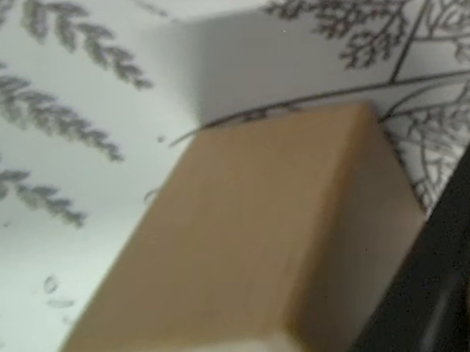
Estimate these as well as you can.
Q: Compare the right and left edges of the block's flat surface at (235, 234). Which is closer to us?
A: right
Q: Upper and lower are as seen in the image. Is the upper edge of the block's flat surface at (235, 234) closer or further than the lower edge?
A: further
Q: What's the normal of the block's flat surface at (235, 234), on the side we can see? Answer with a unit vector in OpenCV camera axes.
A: (-0.47, -0.63, -0.62)
